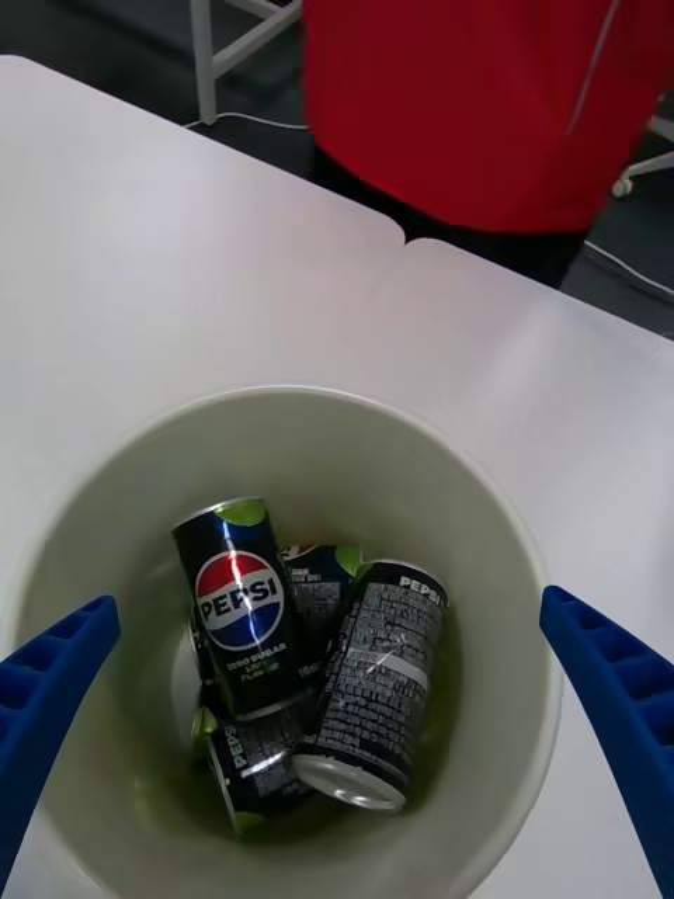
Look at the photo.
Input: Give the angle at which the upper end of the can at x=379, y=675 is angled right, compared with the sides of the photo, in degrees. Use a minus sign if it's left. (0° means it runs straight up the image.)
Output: 15
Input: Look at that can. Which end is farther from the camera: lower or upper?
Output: the upper end
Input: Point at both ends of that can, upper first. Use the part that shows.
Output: x=409, y=565 and x=345, y=801
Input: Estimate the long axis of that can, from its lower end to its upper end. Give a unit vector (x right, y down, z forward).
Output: (0.31, -0.69, 0.66)
